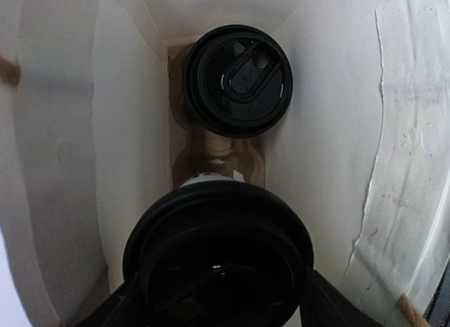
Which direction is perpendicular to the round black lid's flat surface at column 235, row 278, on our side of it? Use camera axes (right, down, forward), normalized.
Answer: [0.12, 0.13, -0.98]
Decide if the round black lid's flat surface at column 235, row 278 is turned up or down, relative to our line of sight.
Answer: down
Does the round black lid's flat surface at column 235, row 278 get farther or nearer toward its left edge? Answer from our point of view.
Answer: nearer
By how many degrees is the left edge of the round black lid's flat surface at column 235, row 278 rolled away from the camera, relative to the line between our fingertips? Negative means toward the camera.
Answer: -6
